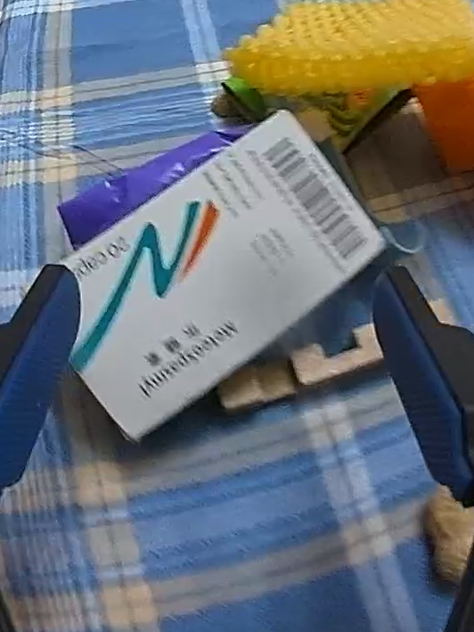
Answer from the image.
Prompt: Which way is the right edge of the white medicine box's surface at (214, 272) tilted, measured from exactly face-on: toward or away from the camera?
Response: Away.

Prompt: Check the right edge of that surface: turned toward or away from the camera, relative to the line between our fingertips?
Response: Away.

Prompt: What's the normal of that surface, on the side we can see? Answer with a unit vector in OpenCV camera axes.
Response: (0.19, 0.07, -0.98)

